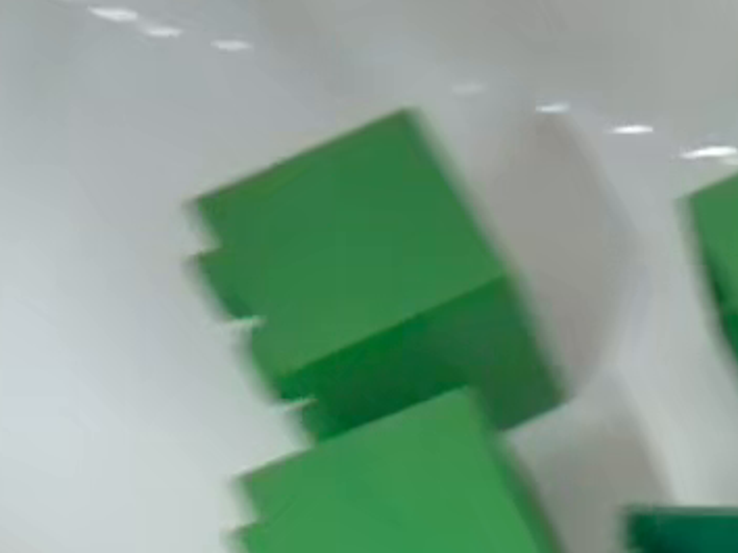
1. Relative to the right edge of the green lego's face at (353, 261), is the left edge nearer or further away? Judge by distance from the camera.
further away
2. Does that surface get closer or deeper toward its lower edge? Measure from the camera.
closer
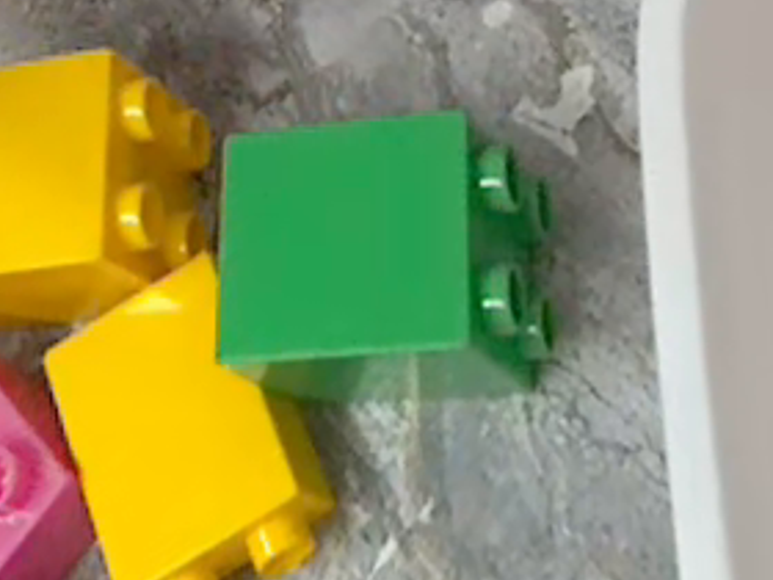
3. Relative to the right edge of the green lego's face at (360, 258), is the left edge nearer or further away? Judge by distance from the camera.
further away
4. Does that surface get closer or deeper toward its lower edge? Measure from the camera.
closer
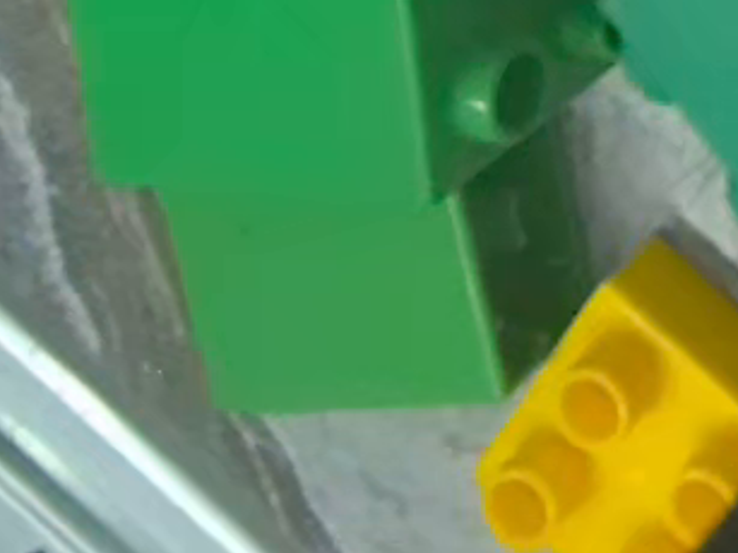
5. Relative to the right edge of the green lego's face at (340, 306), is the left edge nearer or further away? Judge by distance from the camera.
further away
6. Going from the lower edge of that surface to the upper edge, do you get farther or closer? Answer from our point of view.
closer
